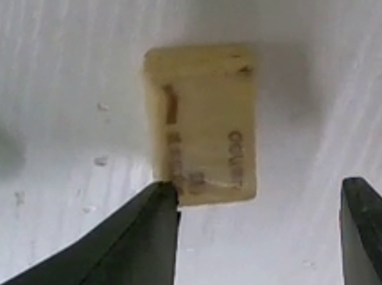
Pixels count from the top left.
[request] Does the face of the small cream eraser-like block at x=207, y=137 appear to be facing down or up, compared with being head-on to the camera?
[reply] down
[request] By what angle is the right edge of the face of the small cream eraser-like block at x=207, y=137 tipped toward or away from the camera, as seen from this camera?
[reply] away by 6°
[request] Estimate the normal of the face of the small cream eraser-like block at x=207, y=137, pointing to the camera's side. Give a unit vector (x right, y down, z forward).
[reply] x=0.07, y=0.40, z=-0.91
